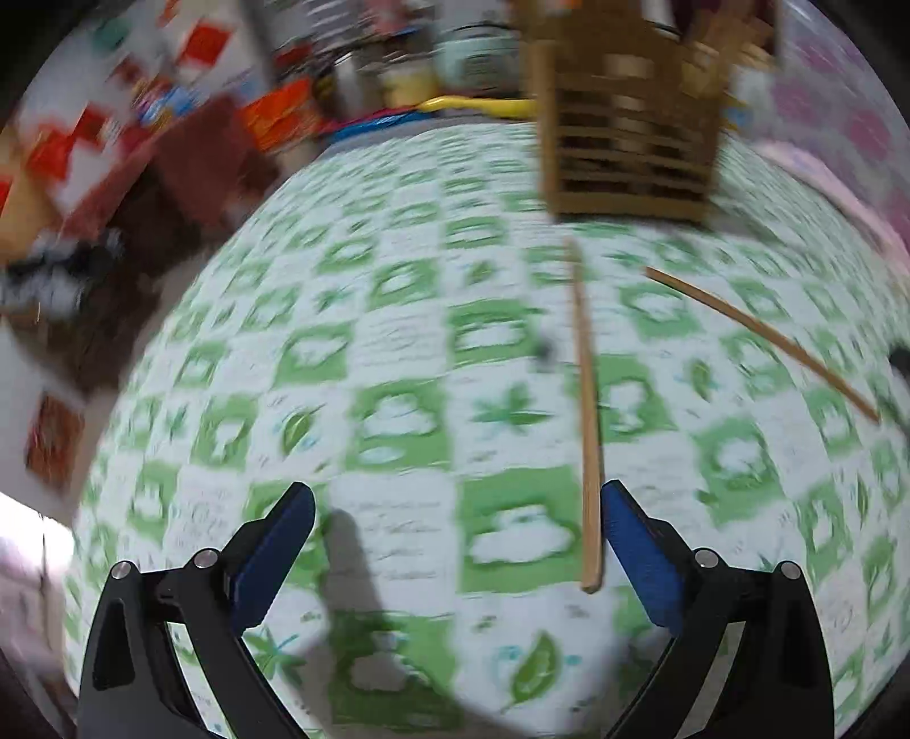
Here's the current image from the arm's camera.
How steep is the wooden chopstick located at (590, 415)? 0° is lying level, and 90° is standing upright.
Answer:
0°
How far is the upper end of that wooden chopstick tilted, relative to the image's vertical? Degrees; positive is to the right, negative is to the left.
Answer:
-3
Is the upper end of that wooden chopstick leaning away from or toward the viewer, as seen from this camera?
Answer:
away
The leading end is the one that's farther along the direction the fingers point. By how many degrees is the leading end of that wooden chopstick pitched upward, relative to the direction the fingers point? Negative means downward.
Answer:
39
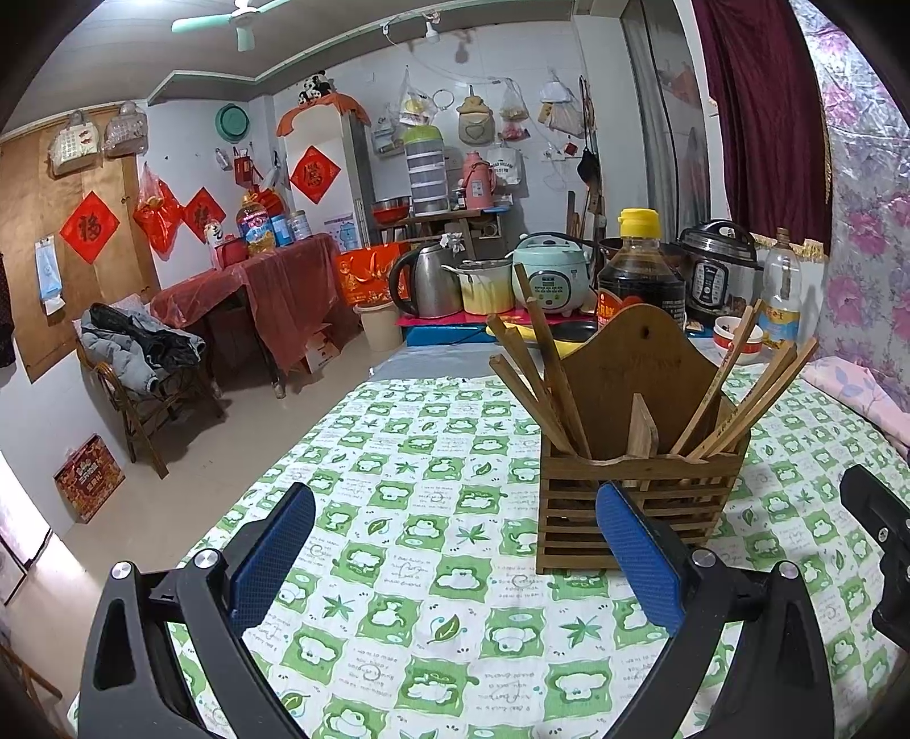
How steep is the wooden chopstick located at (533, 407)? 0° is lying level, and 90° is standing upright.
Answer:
55°
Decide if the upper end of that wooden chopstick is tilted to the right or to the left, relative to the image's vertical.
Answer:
left
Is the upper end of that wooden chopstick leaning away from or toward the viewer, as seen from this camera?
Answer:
toward
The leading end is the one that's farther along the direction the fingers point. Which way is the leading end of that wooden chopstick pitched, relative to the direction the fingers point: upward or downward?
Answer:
down
